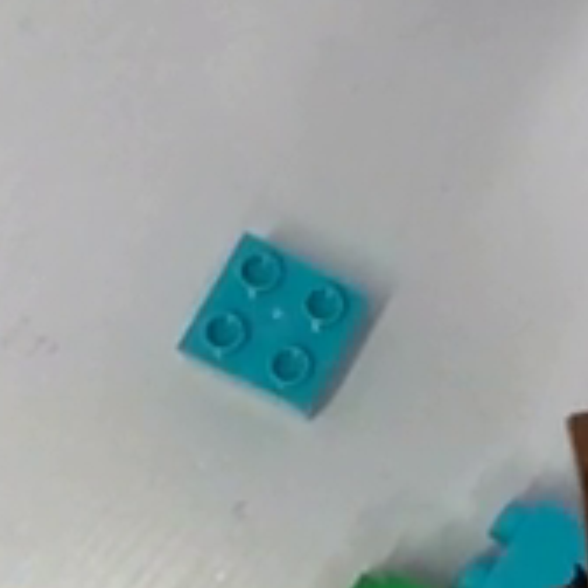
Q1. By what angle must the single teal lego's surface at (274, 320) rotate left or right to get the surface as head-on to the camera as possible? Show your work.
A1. Normal (right, down, forward): (-0.07, -0.20, -0.98)
Result: Turn it 5 degrees right

